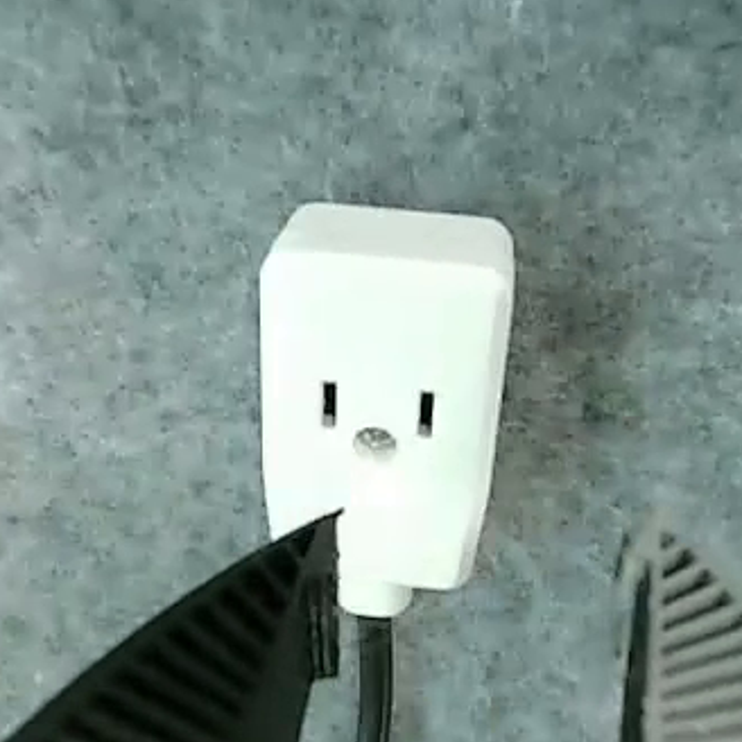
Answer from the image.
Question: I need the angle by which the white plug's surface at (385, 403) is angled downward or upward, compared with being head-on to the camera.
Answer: 25° down

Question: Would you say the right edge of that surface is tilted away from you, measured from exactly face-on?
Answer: no

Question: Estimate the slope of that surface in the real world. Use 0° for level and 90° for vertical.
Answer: 7°

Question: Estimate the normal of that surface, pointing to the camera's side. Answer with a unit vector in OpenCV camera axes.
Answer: (-0.20, 0.38, -0.90)

